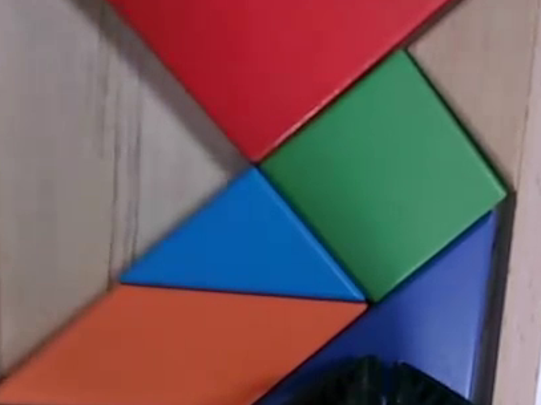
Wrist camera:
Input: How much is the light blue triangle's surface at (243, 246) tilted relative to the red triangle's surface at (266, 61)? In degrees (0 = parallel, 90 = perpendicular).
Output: 1°
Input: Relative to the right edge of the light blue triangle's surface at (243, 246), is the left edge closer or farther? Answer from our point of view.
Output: farther
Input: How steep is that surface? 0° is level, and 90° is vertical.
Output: 4°
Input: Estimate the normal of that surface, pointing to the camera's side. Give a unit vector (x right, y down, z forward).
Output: x=-0.13, y=0.03, z=-0.99
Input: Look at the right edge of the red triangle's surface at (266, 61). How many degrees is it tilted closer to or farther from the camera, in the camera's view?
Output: closer to the camera by 6°
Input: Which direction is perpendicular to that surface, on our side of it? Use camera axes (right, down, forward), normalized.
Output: x=-0.11, y=0.01, z=-0.99
